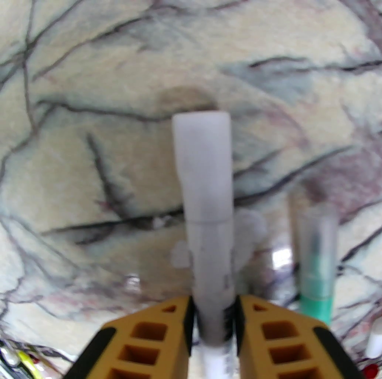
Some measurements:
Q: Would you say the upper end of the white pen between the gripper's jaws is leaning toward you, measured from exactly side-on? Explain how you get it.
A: Ends: upper (201, 111); lower (217, 347)
Axis, lower to upper (right, down, forward): [-0.07, -0.97, -0.24]
Result: Yes
